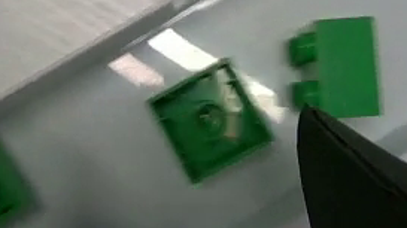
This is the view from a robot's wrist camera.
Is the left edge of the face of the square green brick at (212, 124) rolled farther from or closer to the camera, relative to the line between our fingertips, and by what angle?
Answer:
6° farther.
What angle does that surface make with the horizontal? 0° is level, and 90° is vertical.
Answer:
6°.
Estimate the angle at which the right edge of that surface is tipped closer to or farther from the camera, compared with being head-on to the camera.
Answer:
1° closer.
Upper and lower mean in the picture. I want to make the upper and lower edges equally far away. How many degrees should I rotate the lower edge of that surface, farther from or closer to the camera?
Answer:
Turn it 6° closer to the camera.
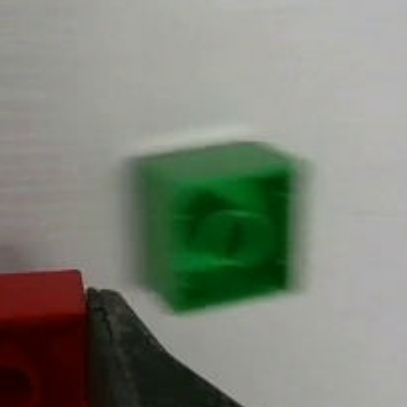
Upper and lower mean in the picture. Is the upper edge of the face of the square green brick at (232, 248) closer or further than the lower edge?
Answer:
Closer.
